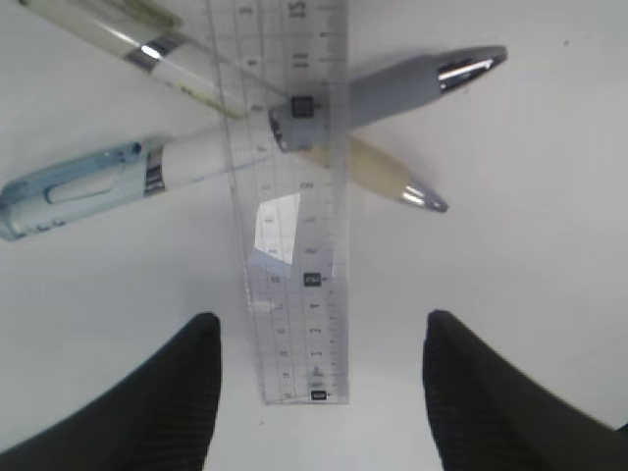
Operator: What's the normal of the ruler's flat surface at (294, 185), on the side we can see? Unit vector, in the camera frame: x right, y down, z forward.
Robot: (-0.06, 0.57, -0.82)
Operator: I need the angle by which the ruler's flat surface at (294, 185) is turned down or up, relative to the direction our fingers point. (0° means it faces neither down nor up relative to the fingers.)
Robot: down by 12 degrees
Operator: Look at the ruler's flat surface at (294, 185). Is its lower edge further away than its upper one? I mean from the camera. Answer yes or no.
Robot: yes
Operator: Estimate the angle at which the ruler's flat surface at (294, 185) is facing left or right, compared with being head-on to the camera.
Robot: left by 6 degrees
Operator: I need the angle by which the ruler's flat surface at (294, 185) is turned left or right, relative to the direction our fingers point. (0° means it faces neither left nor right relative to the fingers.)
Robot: left by 3 degrees
